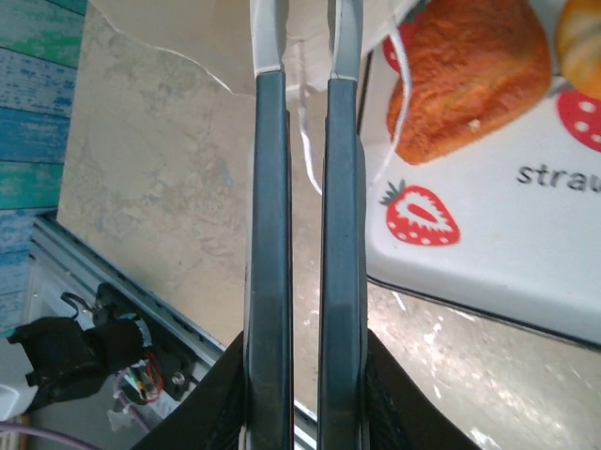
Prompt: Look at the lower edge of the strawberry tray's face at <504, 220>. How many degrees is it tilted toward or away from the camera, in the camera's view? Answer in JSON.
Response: {"direction": "away", "degrees": 3}

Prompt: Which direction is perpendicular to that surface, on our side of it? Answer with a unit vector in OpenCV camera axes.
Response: x=-0.51, y=0.06, z=-0.86

